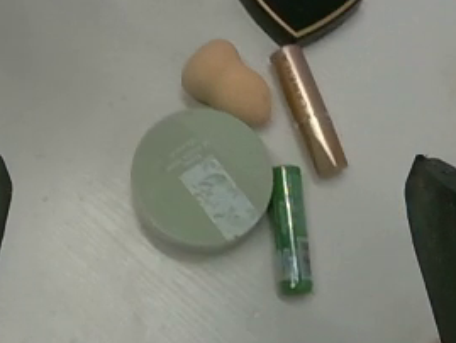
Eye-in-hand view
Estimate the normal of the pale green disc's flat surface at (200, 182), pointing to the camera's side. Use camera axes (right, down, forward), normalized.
[0.12, -0.30, -0.95]
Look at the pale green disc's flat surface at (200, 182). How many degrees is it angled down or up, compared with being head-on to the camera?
16° up
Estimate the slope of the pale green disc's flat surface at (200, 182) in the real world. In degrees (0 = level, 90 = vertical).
0°
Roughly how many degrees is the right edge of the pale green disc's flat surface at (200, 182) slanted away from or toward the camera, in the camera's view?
5° away from the camera
